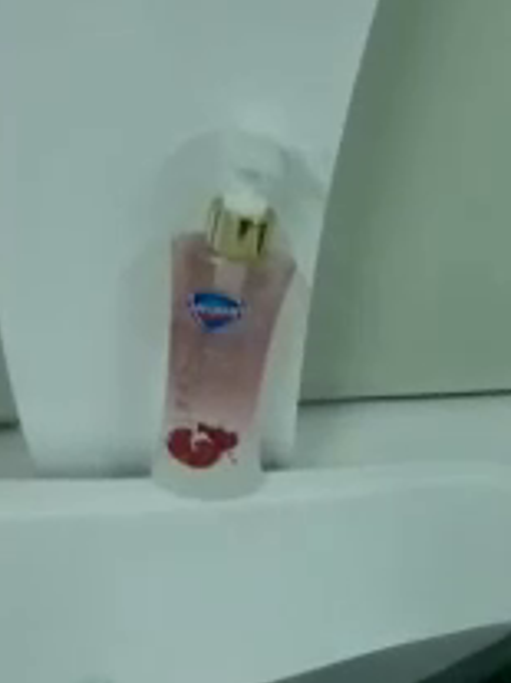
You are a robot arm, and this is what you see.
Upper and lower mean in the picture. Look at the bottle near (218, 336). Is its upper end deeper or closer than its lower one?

closer

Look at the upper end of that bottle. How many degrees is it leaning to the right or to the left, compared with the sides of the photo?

8° to the right

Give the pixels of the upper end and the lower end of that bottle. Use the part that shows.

(247, 178) and (204, 496)

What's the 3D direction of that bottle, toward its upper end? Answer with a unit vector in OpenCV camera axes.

x=0.15, y=-0.89, z=-0.42

